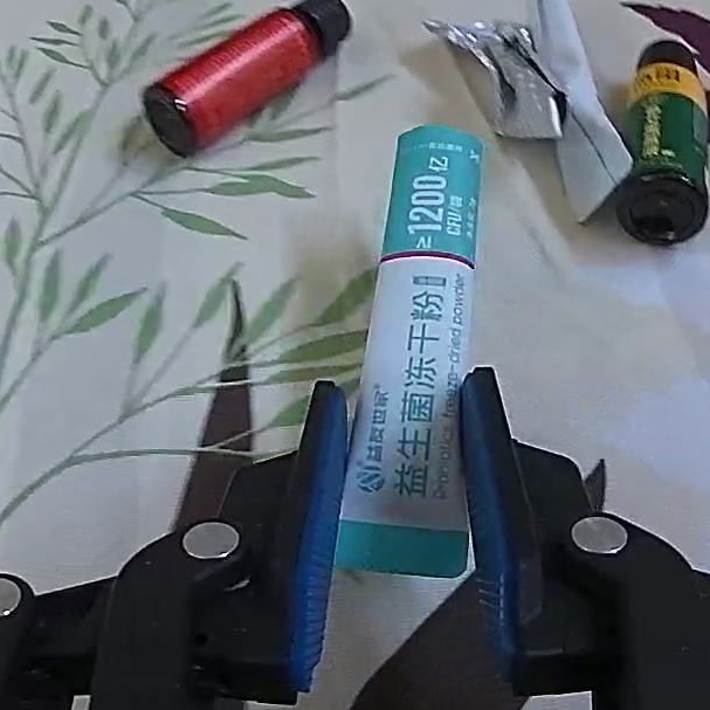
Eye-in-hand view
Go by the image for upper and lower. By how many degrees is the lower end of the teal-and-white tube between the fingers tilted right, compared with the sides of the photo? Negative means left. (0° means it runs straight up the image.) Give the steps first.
Ends: lower column 395, row 572; upper column 440, row 126
Result: -6
